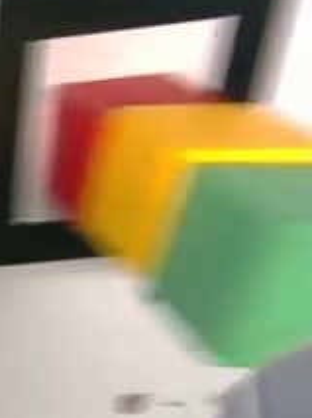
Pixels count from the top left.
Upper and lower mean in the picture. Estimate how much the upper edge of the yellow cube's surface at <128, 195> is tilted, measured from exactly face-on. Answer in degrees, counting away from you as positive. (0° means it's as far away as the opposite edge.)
-7
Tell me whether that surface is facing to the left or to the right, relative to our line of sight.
Left.
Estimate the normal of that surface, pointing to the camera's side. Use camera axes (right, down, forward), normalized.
x=-0.89, y=0.05, z=-0.46
